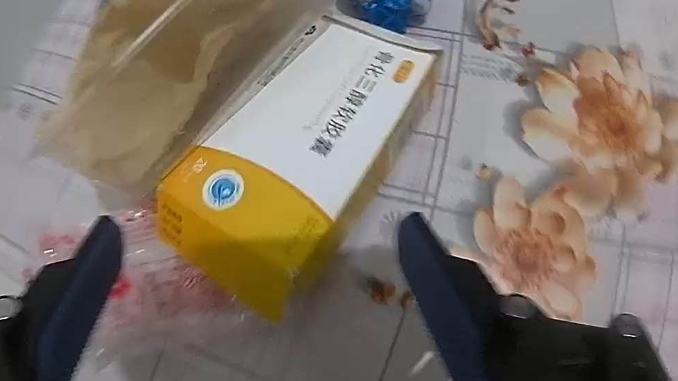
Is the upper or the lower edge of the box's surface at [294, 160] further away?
Upper

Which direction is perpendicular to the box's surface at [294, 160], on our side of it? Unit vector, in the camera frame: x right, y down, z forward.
[-0.04, -0.40, -0.91]

